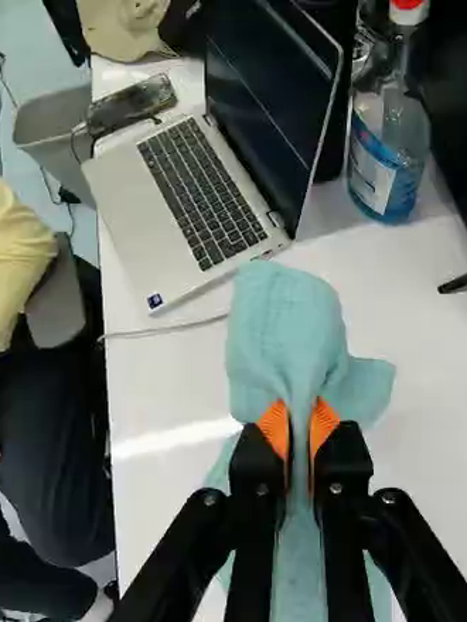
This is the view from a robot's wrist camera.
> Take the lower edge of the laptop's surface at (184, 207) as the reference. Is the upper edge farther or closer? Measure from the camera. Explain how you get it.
Normal (right, down, forward): x=-0.26, y=-0.41, z=-0.87
Result: farther
